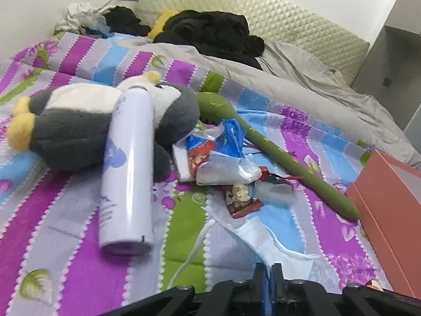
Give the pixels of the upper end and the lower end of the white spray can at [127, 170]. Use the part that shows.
[140, 87] and [125, 255]
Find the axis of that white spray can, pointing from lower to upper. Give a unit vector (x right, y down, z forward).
x=-0.09, y=-0.82, z=0.57
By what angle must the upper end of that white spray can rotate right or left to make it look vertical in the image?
turn it left by 5°
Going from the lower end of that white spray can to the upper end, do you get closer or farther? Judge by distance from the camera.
farther
